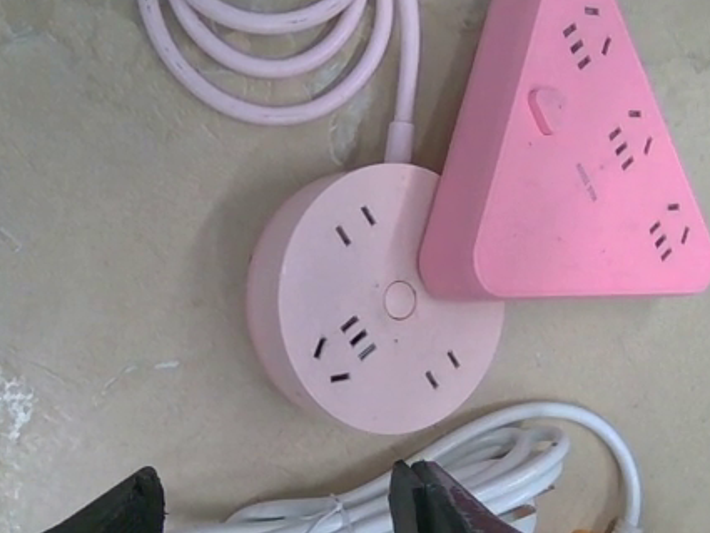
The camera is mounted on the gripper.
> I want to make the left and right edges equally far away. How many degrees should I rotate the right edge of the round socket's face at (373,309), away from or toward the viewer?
Turn it 31° toward the viewer
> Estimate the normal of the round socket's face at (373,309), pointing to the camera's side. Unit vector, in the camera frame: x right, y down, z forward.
[0.49, -0.03, -0.87]
